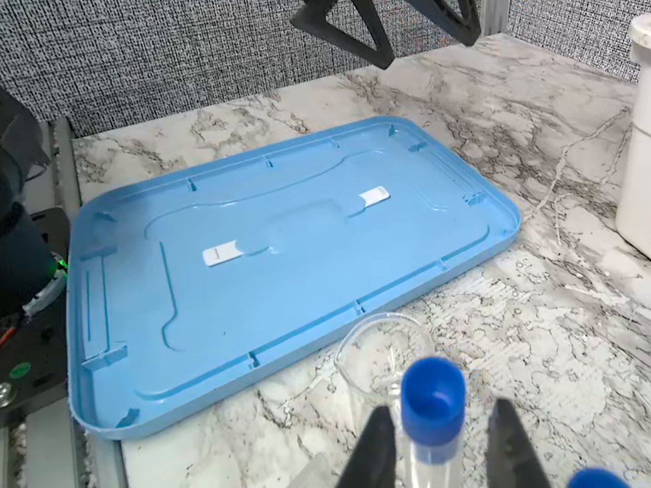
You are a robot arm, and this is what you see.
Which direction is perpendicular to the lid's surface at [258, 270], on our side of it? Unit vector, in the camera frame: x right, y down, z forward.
x=-0.12, y=-0.74, z=-0.66
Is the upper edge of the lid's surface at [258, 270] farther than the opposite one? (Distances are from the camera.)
Yep
